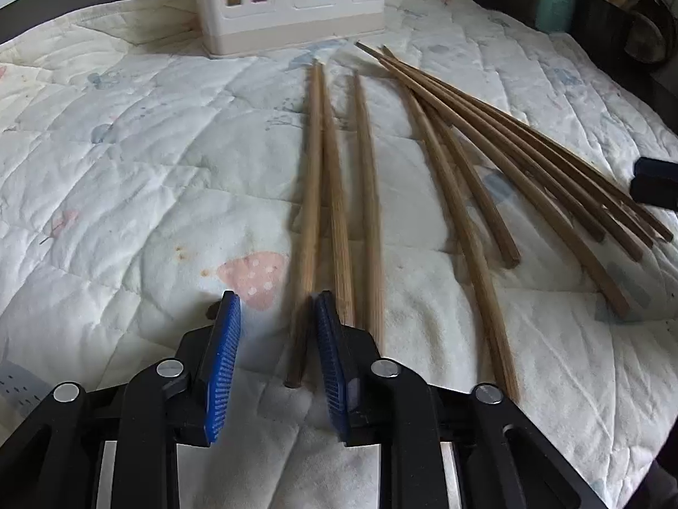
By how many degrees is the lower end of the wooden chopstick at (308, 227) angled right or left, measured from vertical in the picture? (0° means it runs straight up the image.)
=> left by 4°
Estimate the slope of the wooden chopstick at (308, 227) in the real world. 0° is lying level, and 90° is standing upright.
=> 1°
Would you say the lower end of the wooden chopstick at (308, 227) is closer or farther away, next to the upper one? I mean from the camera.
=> closer
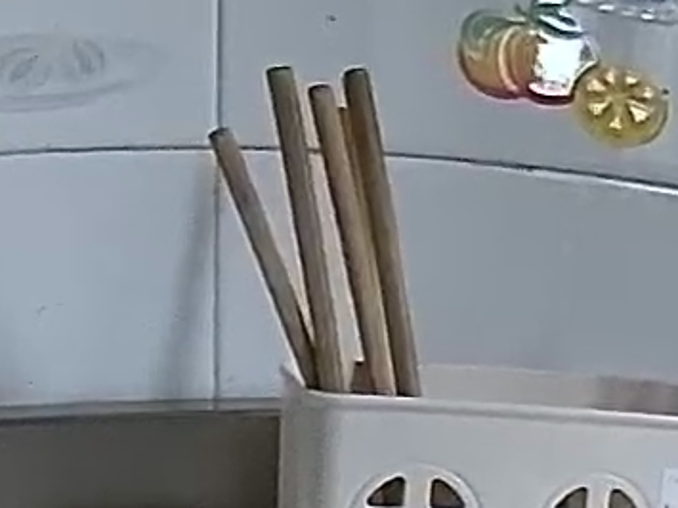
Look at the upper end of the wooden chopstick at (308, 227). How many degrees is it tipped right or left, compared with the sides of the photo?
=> left by 8°
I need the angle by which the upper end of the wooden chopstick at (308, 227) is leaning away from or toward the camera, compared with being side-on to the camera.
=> toward the camera by 18°
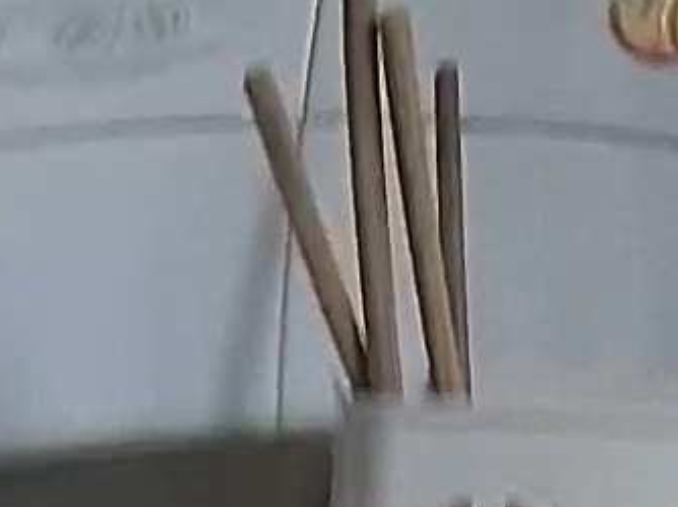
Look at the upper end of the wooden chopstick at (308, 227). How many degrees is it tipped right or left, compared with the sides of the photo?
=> left by 19°
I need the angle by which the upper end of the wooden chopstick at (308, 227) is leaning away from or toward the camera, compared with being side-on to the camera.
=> toward the camera by 14°
